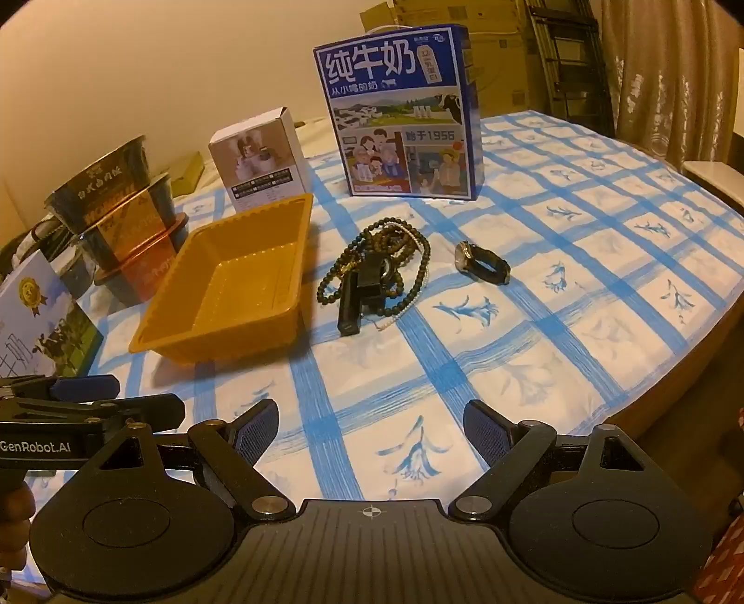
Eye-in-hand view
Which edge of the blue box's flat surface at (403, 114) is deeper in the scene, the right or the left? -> The left edge.
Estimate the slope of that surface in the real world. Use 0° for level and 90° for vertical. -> 89 degrees.
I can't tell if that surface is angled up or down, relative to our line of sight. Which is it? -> Down.
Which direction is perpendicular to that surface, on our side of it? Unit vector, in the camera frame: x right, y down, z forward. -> (-0.41, 0.66, -0.63)
